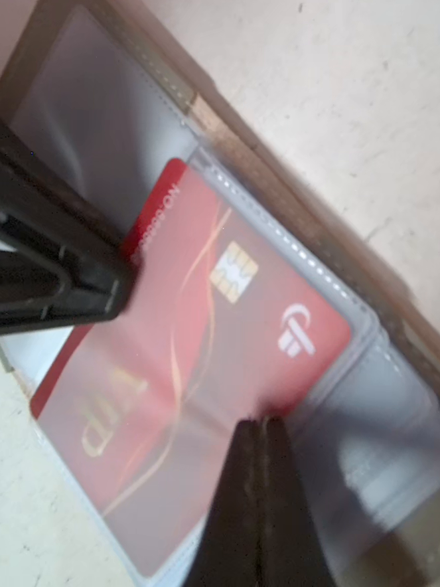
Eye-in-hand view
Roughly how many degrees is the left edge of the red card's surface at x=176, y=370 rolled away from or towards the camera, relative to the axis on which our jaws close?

27 degrees away

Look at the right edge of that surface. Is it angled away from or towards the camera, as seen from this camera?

towards

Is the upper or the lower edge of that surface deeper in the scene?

lower

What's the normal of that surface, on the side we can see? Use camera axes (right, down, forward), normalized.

x=-0.52, y=0.21, z=-0.83

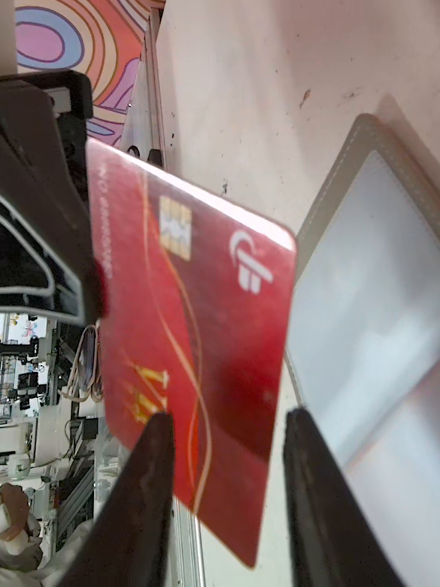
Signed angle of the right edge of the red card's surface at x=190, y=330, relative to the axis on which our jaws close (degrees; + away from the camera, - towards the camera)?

-39

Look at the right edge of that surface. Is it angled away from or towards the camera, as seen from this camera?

towards

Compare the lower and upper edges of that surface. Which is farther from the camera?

lower

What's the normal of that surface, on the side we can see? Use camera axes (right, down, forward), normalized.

x=-0.64, y=0.42, z=-0.64

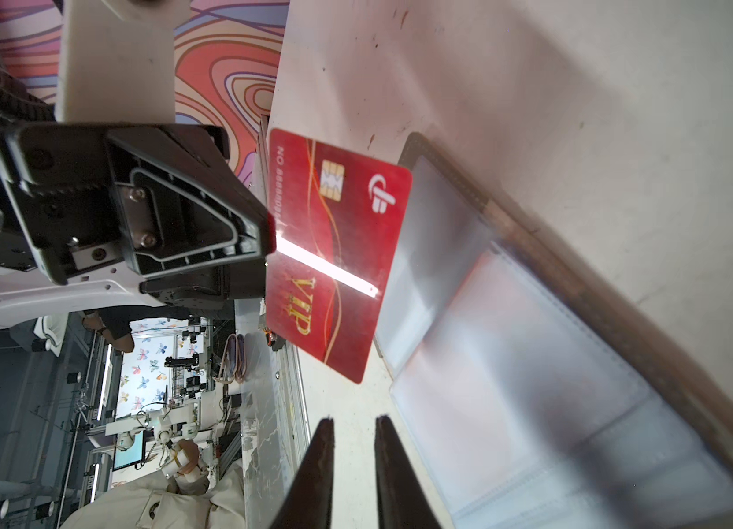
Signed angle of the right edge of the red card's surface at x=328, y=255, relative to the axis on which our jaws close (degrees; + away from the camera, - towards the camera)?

-28

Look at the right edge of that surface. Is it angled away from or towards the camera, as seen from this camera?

towards

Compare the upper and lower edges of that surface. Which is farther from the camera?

lower

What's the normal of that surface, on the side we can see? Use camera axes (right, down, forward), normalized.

x=-0.43, y=0.36, z=-0.83

